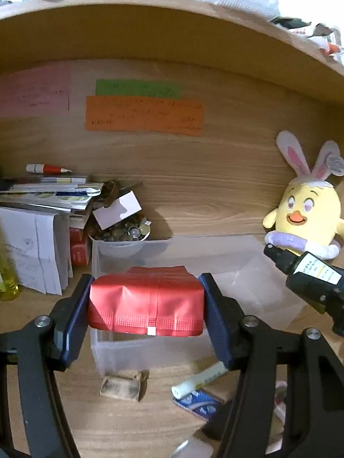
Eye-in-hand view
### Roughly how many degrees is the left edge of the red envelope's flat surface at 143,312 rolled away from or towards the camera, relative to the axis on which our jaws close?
4 degrees away

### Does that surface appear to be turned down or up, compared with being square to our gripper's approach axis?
up

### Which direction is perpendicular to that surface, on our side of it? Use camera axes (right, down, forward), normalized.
(0.04, -0.23, -0.97)

